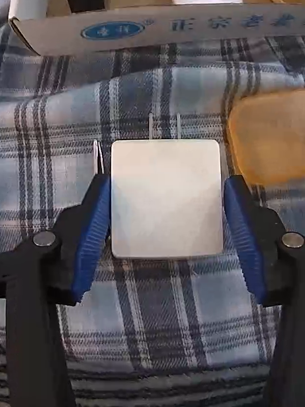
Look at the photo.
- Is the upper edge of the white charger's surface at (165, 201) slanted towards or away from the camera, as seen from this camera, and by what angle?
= 0 degrees
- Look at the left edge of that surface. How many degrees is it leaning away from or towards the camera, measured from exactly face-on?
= 0 degrees
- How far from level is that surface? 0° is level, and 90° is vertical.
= 4 degrees
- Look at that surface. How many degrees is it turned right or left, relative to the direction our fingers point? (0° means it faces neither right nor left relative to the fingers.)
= 0 degrees
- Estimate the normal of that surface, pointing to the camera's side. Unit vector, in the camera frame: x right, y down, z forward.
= (-0.04, 0.01, -1.00)
